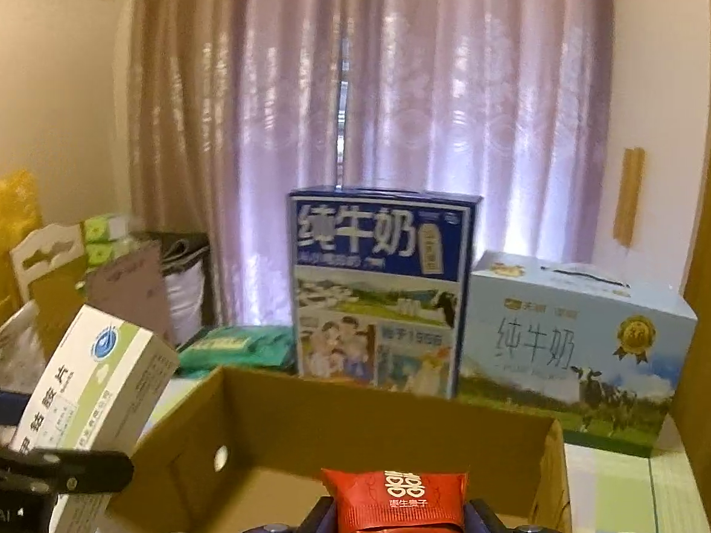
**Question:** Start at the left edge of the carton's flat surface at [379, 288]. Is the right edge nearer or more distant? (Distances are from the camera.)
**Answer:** Nearer.

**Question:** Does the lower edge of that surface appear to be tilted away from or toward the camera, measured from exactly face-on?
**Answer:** Away.

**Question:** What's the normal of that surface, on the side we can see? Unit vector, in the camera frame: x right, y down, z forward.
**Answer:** x=-0.35, y=0.26, z=-0.90

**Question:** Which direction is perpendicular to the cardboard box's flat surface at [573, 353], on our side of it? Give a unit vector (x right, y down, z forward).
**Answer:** x=-0.38, y=0.24, z=-0.89

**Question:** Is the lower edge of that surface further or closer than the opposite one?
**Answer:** Further.

